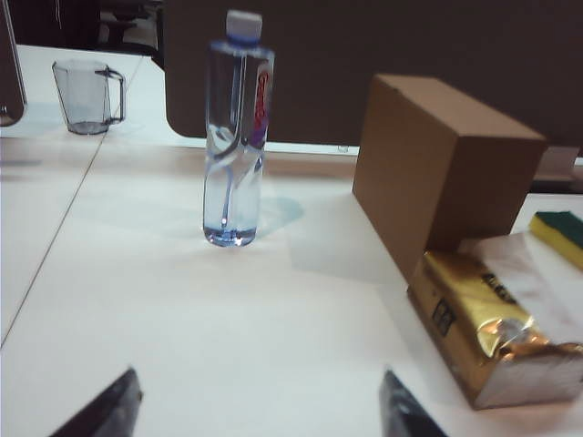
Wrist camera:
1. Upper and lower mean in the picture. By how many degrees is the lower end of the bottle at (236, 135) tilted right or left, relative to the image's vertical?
left by 4 degrees
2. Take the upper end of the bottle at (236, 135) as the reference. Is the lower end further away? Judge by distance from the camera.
yep
